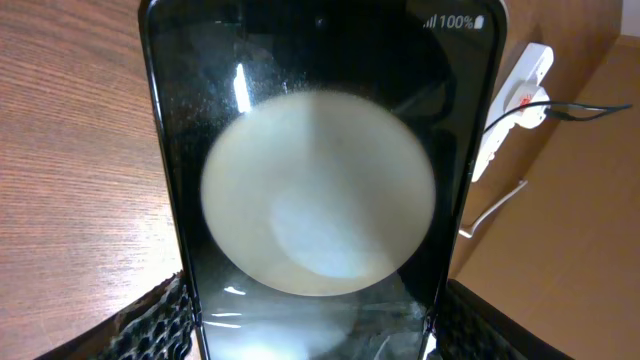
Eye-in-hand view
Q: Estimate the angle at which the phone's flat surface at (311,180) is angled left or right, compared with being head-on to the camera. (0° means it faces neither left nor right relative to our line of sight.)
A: 0°
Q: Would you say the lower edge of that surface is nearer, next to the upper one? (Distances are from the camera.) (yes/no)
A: no
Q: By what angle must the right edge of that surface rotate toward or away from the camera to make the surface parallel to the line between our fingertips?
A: turn it toward the camera by 1°
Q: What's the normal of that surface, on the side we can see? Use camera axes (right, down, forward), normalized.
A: x=0.02, y=0.36, z=-0.93
